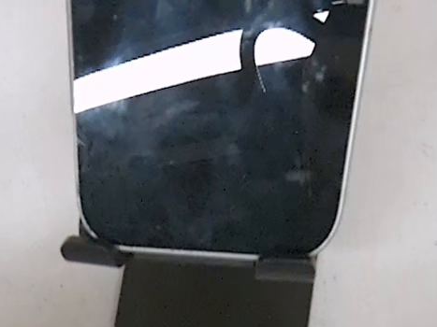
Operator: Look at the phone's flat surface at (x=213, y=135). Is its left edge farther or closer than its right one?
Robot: farther
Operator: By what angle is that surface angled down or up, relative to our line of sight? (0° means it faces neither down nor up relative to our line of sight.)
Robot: 2 degrees down
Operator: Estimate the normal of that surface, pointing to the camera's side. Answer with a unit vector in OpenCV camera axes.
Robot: [-0.16, 0.07, -0.99]
